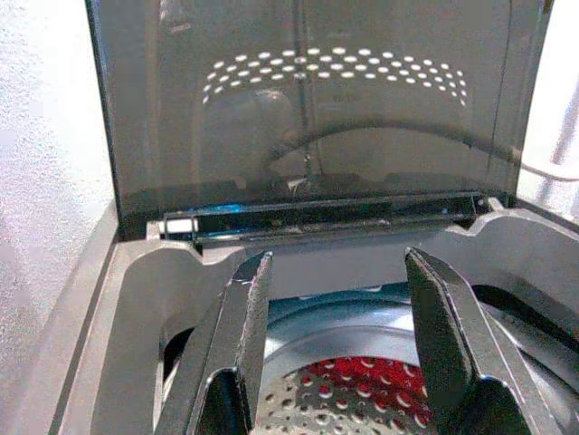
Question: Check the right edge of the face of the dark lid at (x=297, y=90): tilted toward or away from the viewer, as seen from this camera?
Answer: Away

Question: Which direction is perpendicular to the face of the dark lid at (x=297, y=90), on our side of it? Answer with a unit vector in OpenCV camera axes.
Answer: (0.26, 0.40, -0.88)

